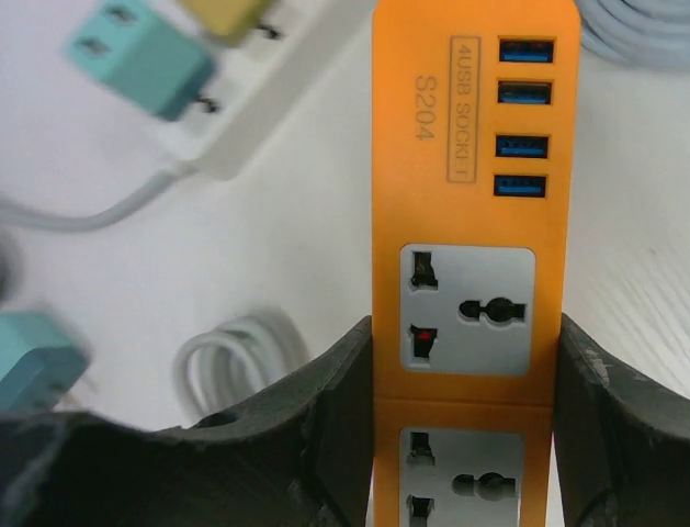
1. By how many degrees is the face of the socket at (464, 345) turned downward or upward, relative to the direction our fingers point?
Upward by 40 degrees.
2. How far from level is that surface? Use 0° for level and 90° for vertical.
17 degrees.
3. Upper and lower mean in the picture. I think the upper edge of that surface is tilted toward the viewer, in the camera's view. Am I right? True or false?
True.
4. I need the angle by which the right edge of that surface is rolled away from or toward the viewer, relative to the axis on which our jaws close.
Toward the viewer by 3 degrees.
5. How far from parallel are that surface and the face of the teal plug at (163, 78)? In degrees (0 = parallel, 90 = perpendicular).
77 degrees.
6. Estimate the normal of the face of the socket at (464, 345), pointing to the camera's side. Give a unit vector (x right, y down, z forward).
[-0.30, 0.18, -0.94]
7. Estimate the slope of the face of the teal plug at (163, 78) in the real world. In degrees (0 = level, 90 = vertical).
90 degrees.
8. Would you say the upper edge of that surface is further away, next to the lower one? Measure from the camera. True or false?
False.
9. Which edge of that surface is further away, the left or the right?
The right edge.
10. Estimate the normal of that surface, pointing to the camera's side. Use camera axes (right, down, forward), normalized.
[0.68, 0.64, -0.35]
